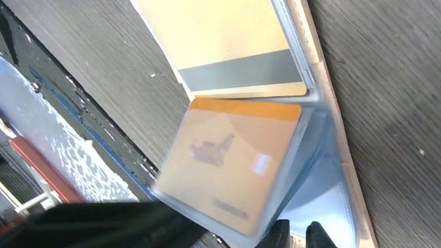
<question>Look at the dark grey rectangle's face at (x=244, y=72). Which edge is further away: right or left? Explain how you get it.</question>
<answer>Normal (right, down, forward): [-0.71, 0.50, -0.49]
Result: the left edge</answer>
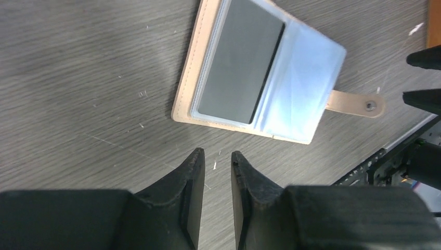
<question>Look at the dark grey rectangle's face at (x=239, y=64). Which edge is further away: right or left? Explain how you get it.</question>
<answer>Normal (right, down, forward): [0.47, 0.30, -0.83]
Result: the right edge</answer>
